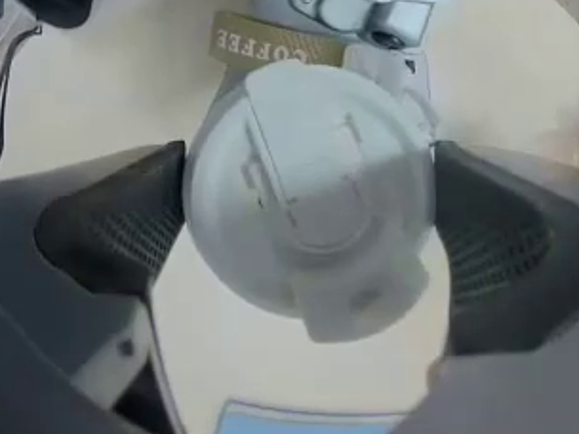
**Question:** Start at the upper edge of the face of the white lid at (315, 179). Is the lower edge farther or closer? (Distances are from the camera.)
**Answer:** farther

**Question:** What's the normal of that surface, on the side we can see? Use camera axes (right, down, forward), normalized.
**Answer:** x=0.00, y=0.40, z=-0.92

